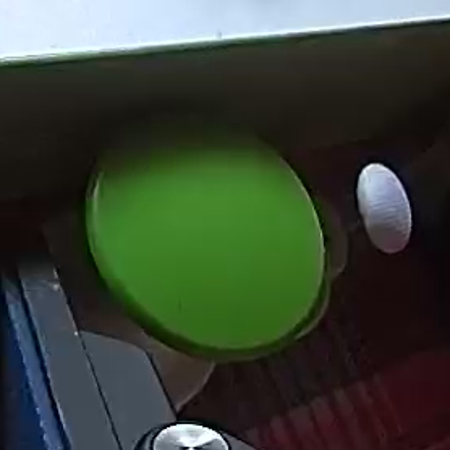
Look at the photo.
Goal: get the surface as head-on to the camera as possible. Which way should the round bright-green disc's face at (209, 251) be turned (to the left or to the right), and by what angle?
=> Turn it to the left by 31 degrees
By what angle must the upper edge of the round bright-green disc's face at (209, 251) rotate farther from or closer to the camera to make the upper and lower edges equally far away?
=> Turn it closer to the camera by 28 degrees
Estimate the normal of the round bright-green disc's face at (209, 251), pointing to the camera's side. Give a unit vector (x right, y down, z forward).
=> x=0.48, y=-0.44, z=-0.76
